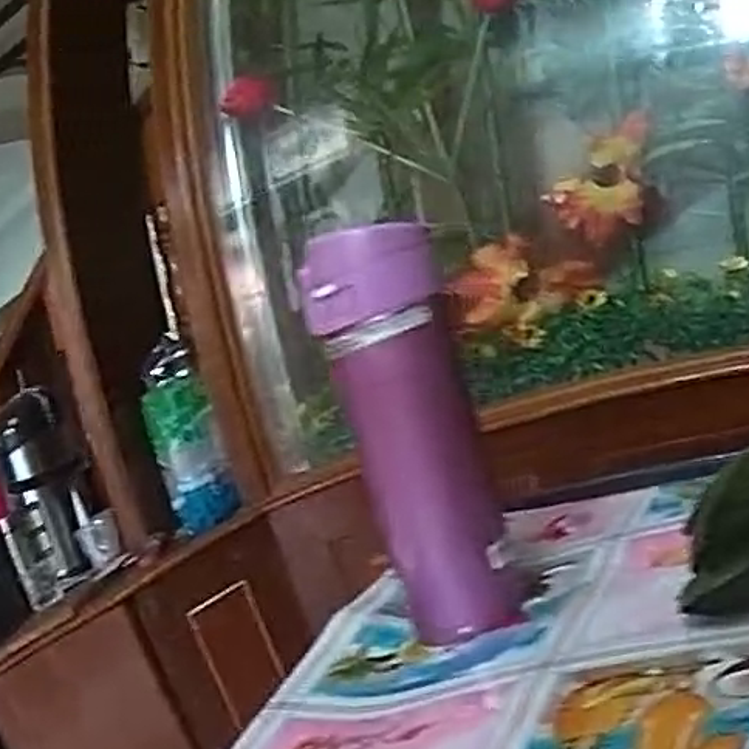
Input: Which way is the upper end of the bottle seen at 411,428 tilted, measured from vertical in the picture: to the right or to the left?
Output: Left
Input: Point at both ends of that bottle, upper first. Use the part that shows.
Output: 358,219 and 480,638
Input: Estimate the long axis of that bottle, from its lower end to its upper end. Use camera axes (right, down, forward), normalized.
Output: (-0.34, -0.94, -0.06)
